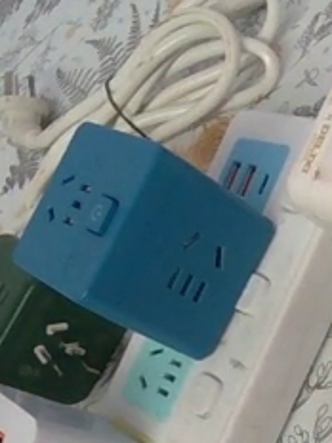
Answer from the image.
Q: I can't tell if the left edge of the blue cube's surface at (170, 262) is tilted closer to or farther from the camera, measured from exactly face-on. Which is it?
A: Closer.
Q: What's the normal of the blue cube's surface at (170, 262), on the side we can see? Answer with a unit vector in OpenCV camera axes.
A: x=0.51, y=0.21, z=-0.84
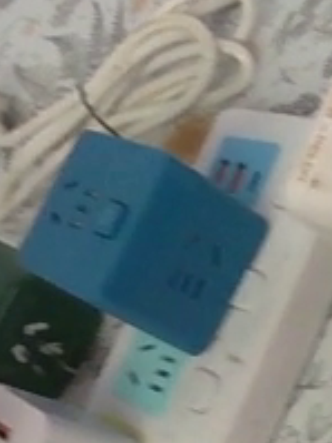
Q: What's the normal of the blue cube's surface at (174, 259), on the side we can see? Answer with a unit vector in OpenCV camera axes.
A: x=0.59, y=0.23, z=-0.77
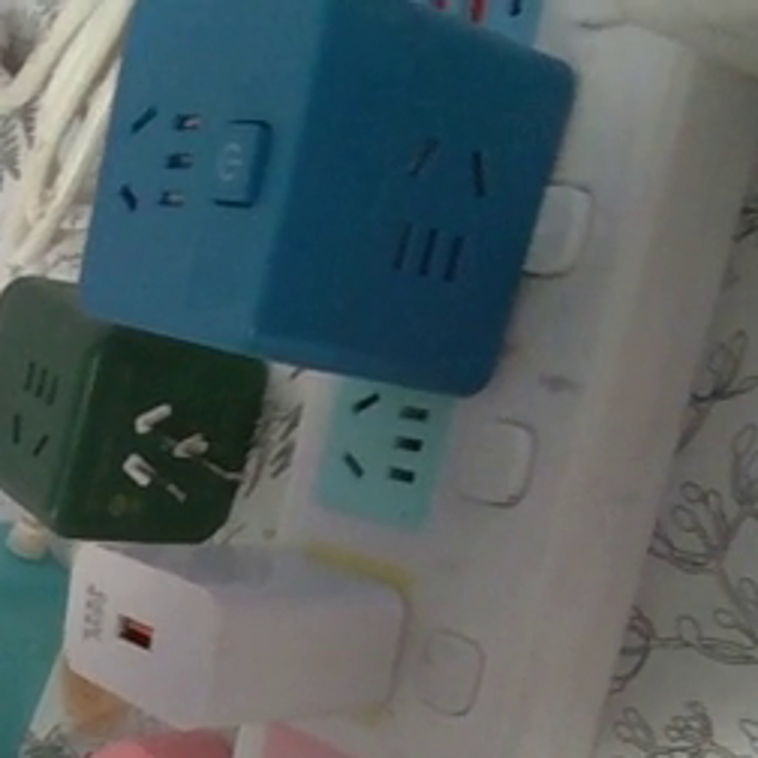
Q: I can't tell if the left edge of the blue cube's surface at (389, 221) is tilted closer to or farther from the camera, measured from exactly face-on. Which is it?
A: Closer.
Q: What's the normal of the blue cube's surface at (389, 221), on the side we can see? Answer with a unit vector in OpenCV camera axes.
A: x=0.67, y=0.18, z=-0.72
